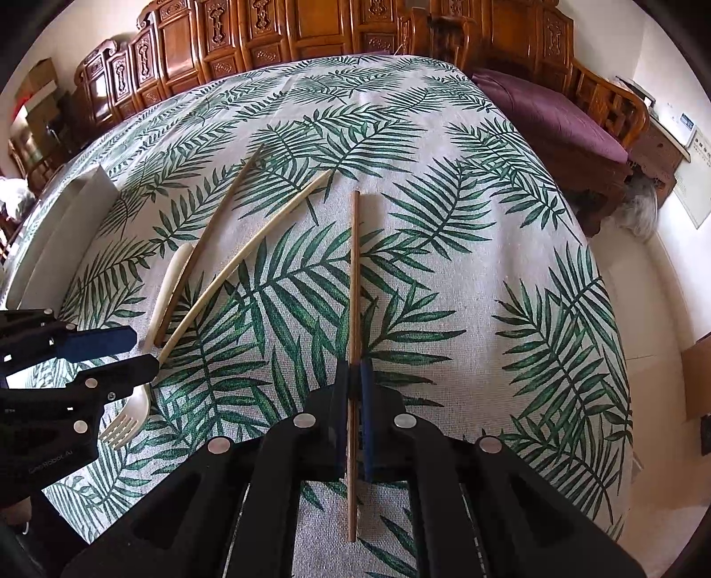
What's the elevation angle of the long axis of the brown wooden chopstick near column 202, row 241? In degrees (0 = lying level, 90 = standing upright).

1 degree

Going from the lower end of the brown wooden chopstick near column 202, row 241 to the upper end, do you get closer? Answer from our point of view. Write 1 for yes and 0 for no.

0

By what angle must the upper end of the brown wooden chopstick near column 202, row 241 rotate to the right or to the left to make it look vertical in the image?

Turn it left by 28 degrees

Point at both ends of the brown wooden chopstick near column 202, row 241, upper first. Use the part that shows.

column 263, row 145 and column 157, row 346

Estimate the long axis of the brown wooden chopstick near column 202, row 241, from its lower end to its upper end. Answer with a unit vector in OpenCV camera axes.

(0.15, -0.86, 0.49)

